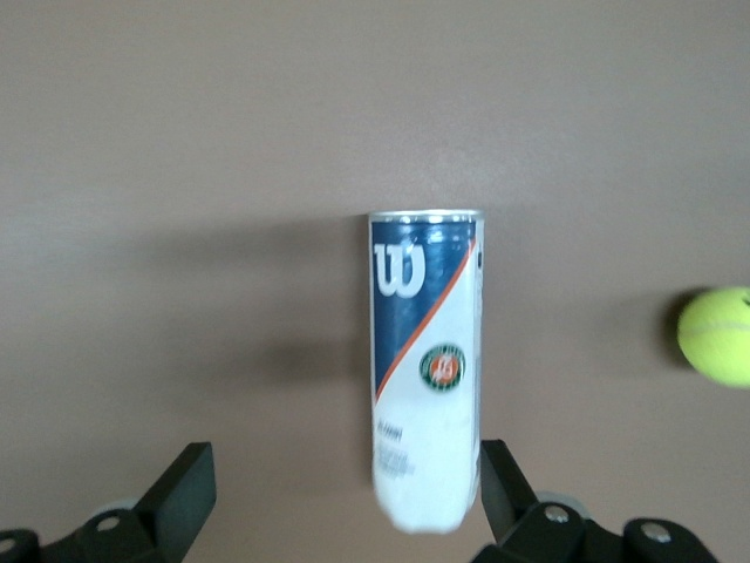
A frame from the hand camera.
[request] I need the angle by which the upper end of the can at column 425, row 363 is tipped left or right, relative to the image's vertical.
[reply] 1 degree right.
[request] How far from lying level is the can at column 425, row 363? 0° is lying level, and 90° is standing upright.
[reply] 1 degree.
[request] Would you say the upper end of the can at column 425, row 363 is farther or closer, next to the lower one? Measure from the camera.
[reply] Closer.
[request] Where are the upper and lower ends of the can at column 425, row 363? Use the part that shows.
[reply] column 427, row 210 and column 423, row 533
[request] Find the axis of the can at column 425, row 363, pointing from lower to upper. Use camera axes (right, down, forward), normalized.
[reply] [-0.01, -0.99, -0.16]
